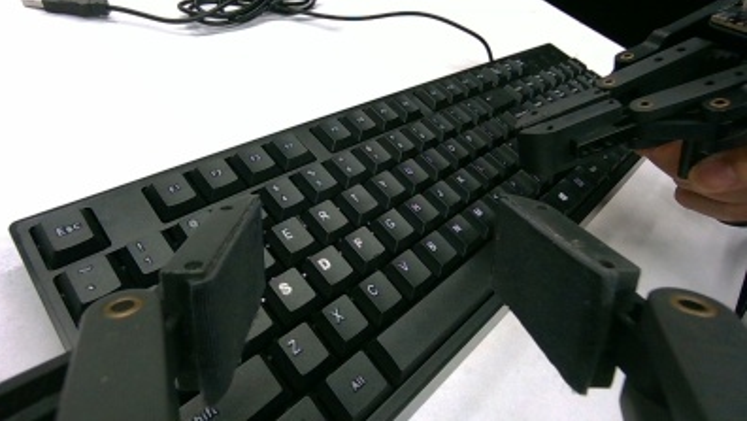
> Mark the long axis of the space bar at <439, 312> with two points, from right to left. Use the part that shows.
<497, 255> and <381, 369>
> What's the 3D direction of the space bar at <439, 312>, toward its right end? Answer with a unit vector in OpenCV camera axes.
(0.66, -0.40, 0.63)
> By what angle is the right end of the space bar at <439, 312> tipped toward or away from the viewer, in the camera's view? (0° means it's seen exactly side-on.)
Away by 40 degrees
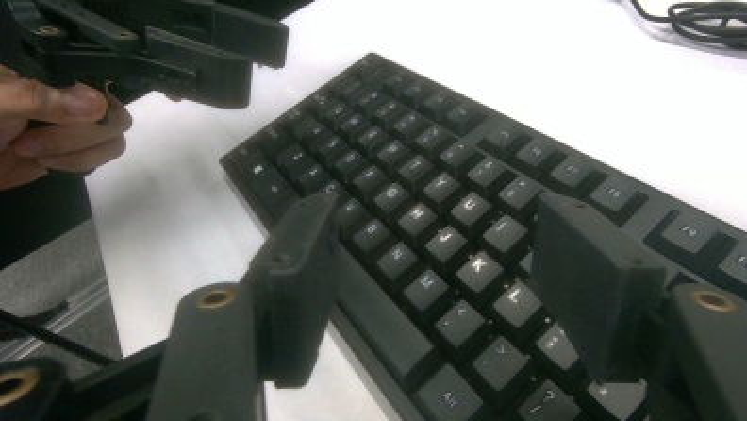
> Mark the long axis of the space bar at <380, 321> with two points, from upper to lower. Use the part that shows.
<340, 268> and <423, 378>
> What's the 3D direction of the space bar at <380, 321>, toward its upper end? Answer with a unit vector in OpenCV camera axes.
(-0.51, -0.52, 0.68)
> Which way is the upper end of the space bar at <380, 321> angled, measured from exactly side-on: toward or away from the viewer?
Away
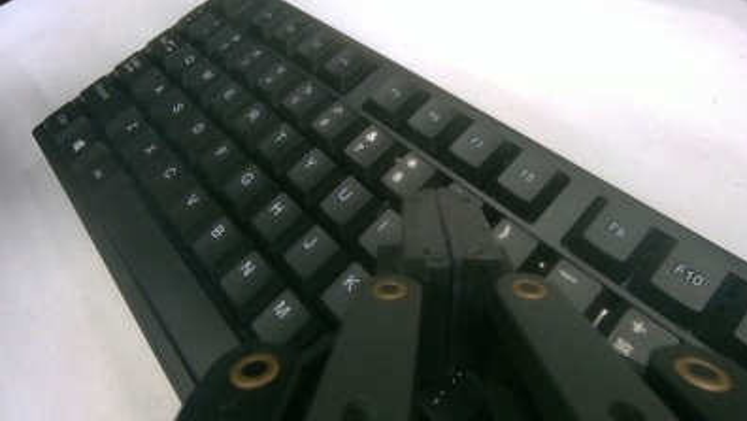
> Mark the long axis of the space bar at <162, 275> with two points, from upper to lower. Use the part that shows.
<104, 182> and <218, 364>
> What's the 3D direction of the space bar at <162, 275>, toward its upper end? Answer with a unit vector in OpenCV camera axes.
(-0.65, -0.57, 0.50)
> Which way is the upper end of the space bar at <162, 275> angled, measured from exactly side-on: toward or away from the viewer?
Away
